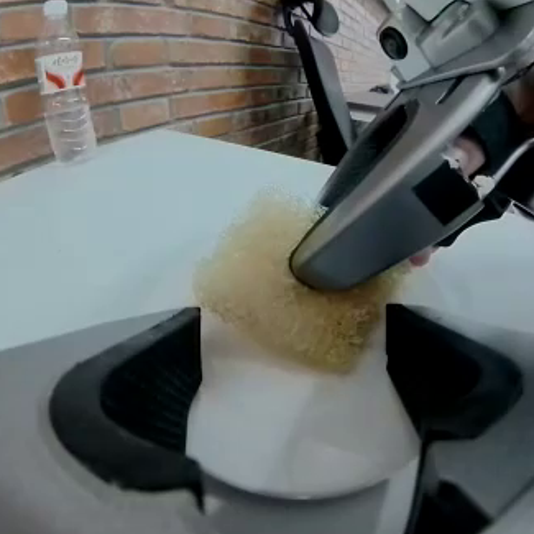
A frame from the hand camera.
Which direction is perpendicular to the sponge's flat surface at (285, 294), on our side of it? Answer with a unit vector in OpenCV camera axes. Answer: [0.03, 0.23, -0.97]
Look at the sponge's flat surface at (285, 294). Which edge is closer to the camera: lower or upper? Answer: The upper edge.
